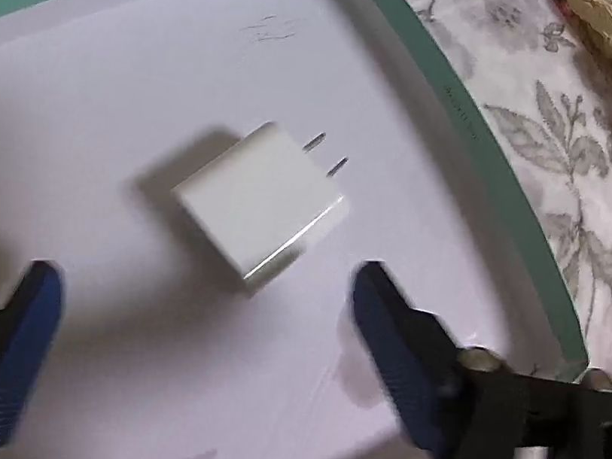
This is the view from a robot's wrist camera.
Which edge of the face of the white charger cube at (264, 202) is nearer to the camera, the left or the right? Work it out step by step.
Normal (right, down, forward): (0.24, -0.24, -0.94)
Result: The left edge.
